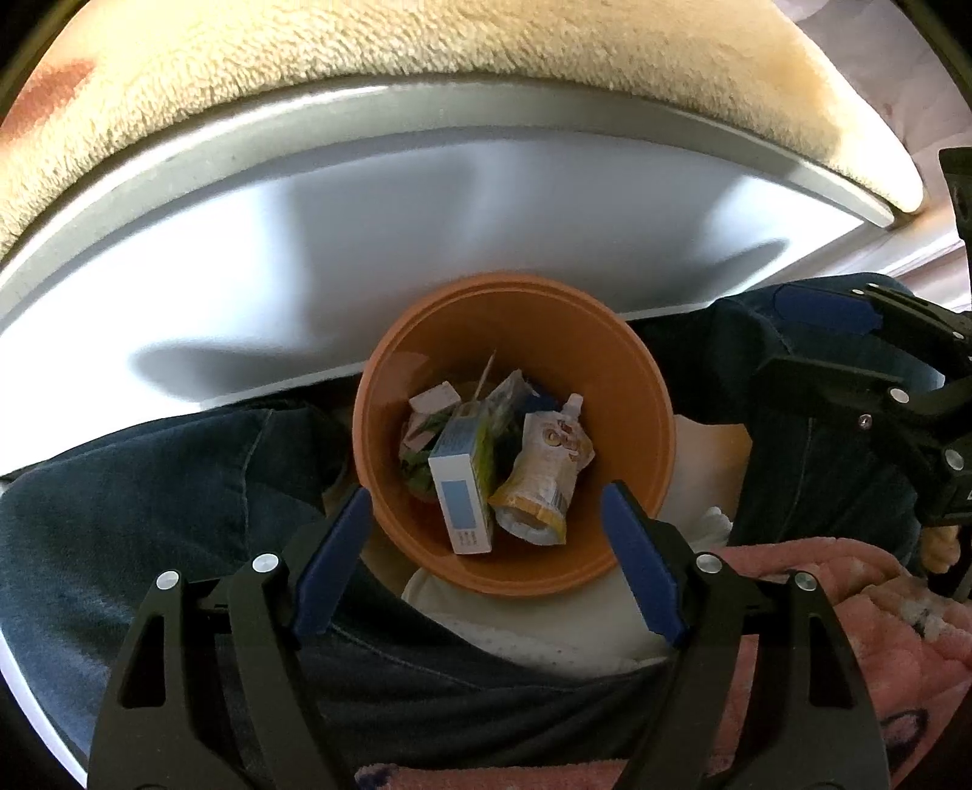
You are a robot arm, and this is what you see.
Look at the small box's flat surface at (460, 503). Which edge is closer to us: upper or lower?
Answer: Upper
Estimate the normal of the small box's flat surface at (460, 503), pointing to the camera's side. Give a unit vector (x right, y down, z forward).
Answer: (-0.05, 0.19, -0.98)
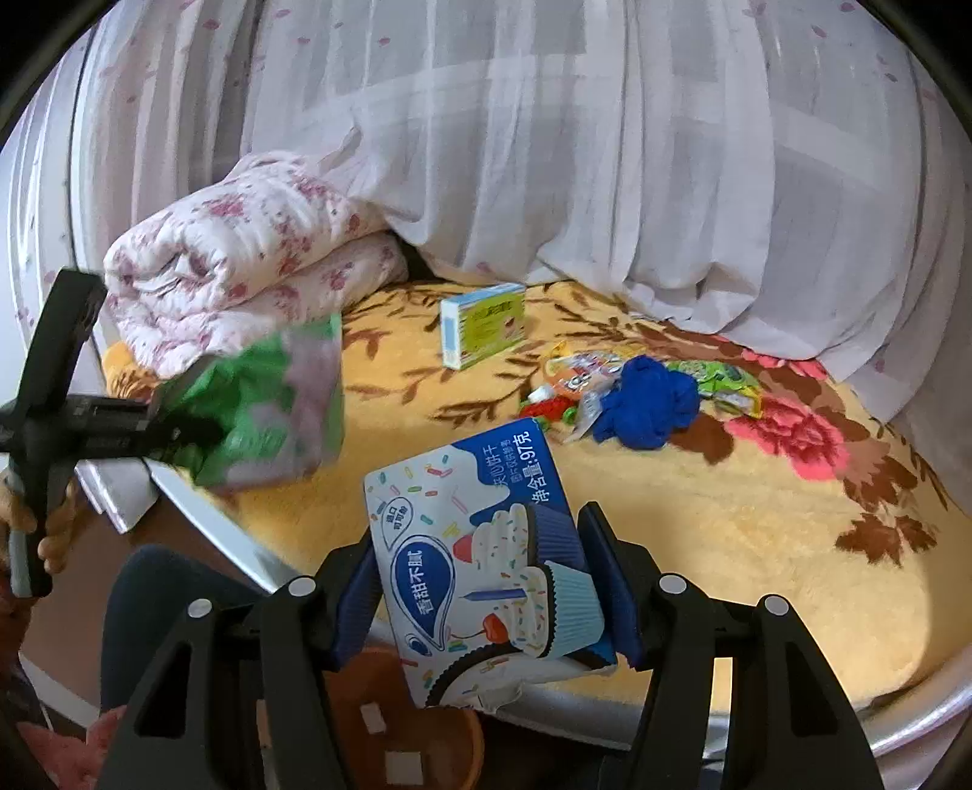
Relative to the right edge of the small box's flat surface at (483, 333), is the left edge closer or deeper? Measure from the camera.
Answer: Closer
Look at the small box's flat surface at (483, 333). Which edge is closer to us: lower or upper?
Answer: Upper
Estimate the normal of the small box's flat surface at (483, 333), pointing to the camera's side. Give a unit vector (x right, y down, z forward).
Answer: (0.75, 0.33, -0.57)
